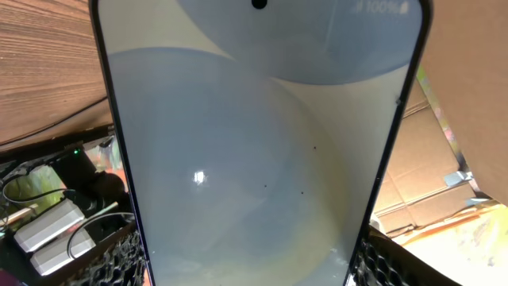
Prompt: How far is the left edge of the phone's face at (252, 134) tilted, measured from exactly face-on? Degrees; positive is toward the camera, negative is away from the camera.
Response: -1

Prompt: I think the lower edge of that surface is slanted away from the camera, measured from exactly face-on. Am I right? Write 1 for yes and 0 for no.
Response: 1

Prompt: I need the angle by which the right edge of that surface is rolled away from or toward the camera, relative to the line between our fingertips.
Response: Toward by 1°.

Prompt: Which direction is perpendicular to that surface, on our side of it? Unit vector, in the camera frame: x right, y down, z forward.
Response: [-0.02, 0.42, -0.91]

